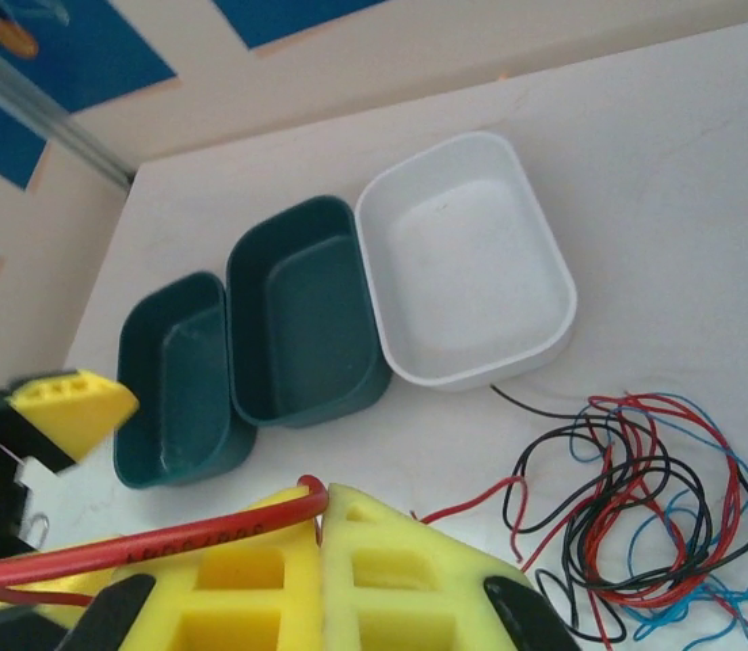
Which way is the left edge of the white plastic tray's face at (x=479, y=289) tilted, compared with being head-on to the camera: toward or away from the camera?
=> away from the camera
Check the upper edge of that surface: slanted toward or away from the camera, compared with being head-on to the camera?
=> away from the camera
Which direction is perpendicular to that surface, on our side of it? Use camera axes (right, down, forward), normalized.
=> [-0.41, -0.37, -0.83]
